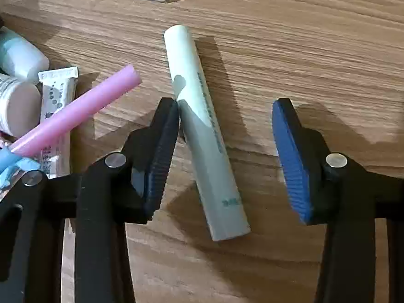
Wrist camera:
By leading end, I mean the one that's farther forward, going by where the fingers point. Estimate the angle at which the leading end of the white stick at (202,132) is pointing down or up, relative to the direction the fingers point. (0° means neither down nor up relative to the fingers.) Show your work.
Ends: upper (176,25); lower (233,237)
Axis, lower to upper (right, down, forward): (-0.24, -0.93, 0.28)
Fingers: (0.06, -0.61, 0.79)
Result: Up by 36°.
